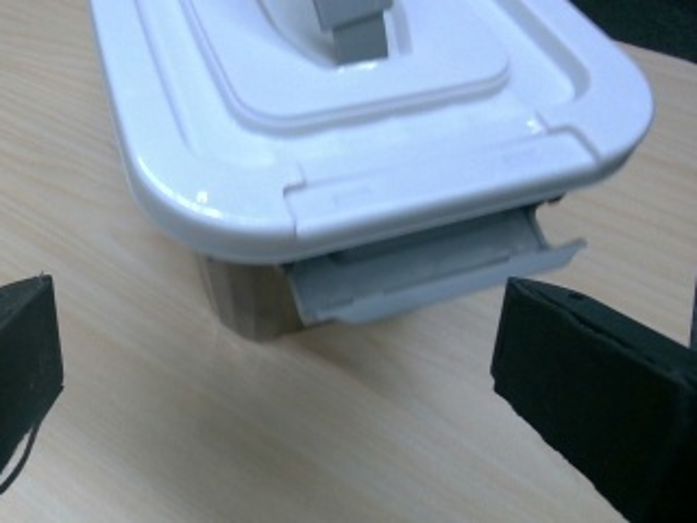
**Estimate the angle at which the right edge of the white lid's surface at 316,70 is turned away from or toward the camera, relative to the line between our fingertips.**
0°

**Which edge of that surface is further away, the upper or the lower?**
upper

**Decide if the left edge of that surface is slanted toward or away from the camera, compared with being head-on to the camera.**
toward

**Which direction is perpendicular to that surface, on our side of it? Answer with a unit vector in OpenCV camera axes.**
[0.21, -0.50, -0.84]

